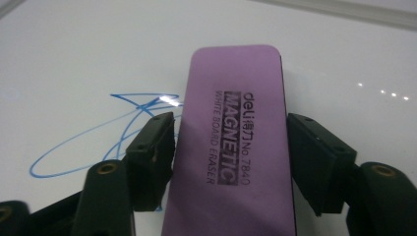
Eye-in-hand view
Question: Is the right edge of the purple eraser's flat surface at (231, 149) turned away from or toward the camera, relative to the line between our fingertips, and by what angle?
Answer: Toward by 9°

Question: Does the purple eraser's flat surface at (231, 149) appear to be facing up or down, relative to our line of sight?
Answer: Up

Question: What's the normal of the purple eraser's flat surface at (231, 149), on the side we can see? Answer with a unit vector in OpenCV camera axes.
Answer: [-0.14, -0.40, -0.91]

